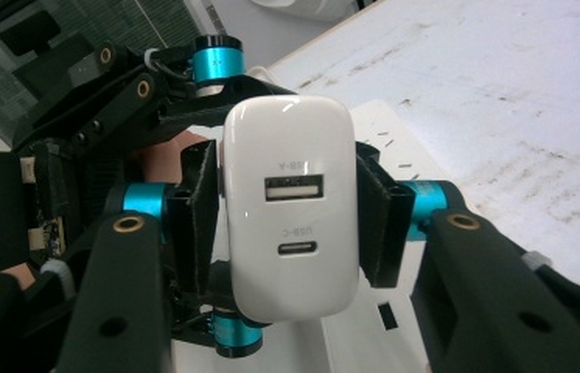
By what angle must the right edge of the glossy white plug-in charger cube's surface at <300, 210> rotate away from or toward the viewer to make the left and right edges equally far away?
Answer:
Turn it toward the viewer by 15°.
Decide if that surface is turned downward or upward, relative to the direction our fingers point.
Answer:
Up.
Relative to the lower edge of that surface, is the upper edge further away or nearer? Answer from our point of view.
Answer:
Nearer.
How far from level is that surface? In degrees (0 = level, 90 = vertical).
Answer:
66°.
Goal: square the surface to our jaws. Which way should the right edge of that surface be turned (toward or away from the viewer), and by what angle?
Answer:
Turn it toward the viewer by 6°.
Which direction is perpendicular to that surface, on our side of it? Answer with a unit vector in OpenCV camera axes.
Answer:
[0.23, 0.08, -0.97]
